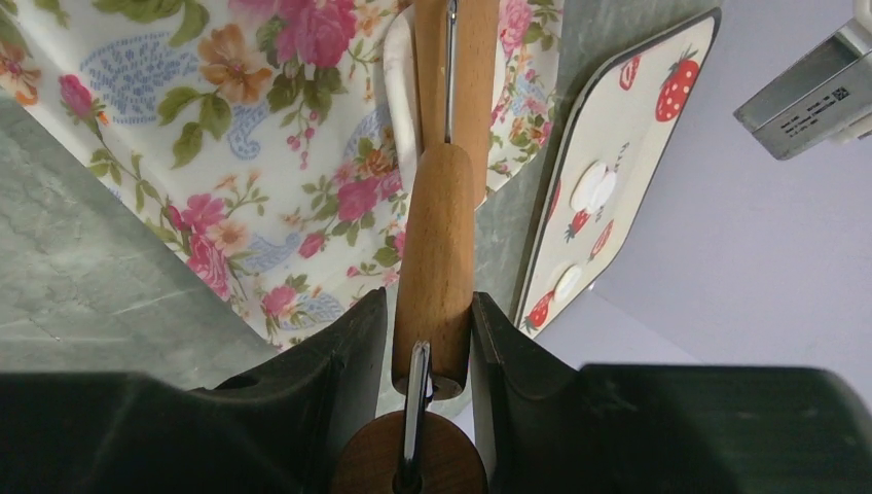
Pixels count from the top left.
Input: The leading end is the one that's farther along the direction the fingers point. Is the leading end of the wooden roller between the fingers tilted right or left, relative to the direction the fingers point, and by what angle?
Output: Right by 2 degrees.
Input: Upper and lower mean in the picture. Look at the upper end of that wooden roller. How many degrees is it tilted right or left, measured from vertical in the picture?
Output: Right by 3 degrees.
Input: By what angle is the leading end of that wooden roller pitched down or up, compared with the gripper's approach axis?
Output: Up by 4 degrees.
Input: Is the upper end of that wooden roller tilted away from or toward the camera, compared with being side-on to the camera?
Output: Away.
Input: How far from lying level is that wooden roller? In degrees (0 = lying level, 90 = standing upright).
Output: 43 degrees.
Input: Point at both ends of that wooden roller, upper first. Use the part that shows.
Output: 444,143 and 433,398
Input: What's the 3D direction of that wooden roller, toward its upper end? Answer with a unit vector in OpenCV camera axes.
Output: [0.04, -0.81, 0.58]
